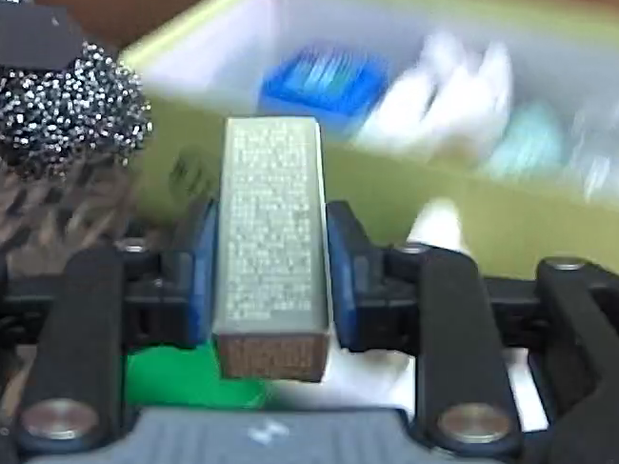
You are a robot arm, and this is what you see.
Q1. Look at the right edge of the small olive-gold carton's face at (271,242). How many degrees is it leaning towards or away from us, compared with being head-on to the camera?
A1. 5° towards

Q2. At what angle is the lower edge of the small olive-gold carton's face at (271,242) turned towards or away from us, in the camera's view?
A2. 41° towards

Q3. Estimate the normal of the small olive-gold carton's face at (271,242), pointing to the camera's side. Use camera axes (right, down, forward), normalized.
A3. x=-0.03, y=-0.66, z=-0.75

